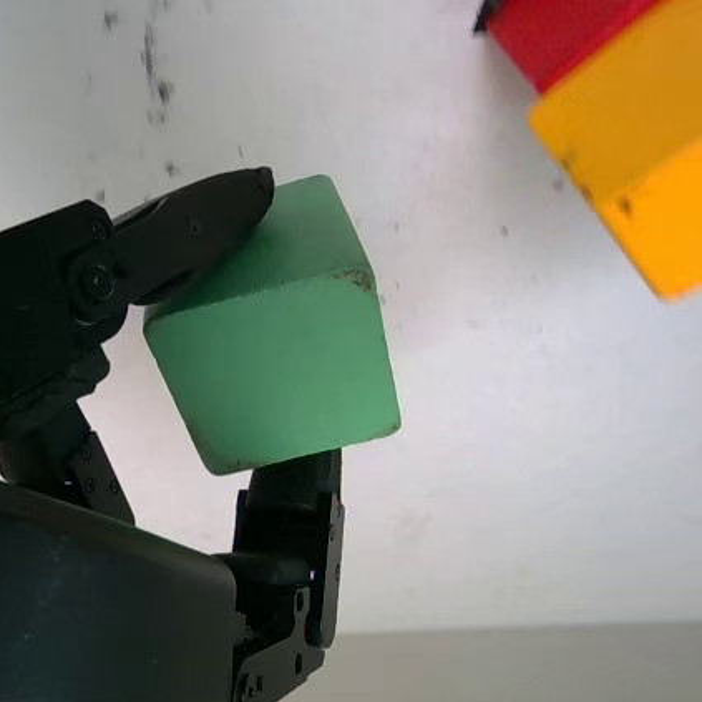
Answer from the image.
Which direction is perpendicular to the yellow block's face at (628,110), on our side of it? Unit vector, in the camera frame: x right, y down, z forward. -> (-0.60, -0.43, -0.67)
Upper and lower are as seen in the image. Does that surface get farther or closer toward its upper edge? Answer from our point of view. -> Farther
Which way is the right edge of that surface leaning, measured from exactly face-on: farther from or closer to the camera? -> Closer to the camera
